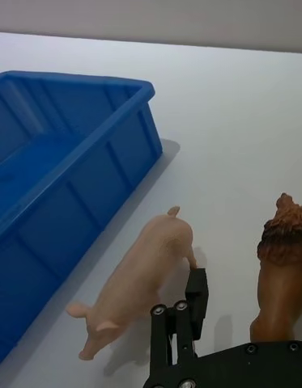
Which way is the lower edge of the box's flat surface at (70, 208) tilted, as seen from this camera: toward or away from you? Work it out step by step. Normal (right, down, forward): [0.86, 0.22, -0.47]
Result: Away
